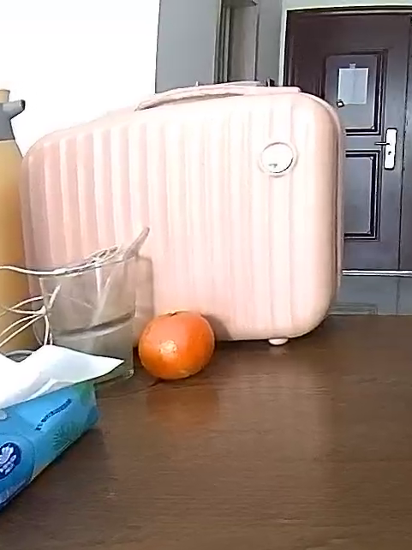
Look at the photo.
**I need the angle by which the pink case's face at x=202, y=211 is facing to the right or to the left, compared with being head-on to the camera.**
Left by 15°

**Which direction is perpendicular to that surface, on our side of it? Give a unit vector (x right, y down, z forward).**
(-0.25, 0.20, -0.95)

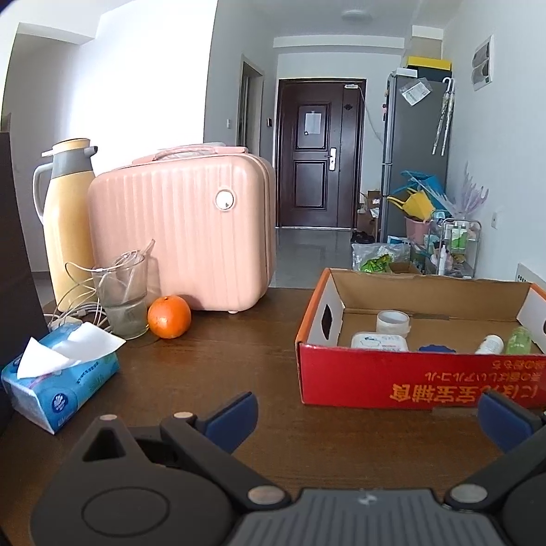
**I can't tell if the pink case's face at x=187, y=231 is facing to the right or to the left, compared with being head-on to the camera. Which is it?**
Left

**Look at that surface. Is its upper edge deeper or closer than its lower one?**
Closer

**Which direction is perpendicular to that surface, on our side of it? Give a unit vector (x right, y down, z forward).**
(-0.16, 0.33, -0.93)

